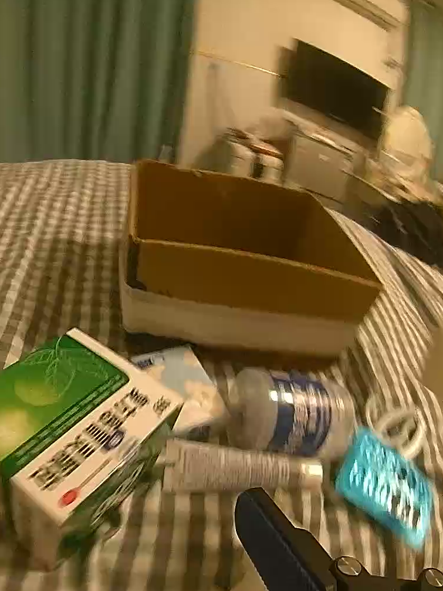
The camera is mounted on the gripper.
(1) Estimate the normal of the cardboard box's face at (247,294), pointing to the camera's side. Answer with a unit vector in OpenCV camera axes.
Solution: [0.18, 0.59, -0.79]
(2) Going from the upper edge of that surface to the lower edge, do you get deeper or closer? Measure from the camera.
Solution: Deeper.
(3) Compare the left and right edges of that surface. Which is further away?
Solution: The right edge.
